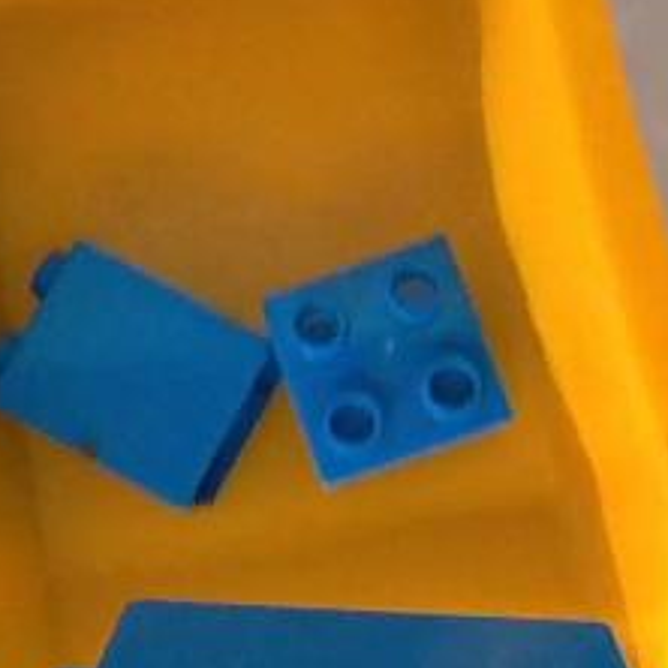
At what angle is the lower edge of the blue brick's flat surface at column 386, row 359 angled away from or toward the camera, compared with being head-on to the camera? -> Toward by 4°
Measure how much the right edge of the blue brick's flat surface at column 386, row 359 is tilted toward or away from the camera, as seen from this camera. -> Toward by 2°
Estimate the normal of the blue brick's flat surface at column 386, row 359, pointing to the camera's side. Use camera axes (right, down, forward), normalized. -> (-0.08, -0.10, -0.99)
